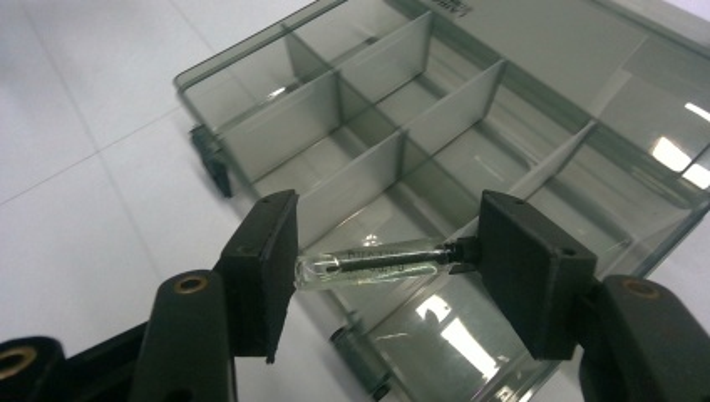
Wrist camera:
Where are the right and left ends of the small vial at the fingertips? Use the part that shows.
(455, 253) and (294, 277)
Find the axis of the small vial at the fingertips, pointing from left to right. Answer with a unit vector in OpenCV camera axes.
[0.99, -0.14, 0.00]
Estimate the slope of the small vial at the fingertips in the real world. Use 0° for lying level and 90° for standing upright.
0 degrees
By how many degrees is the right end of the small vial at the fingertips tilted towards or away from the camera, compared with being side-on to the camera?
away by 2 degrees
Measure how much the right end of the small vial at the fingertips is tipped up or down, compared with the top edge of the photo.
up by 8 degrees
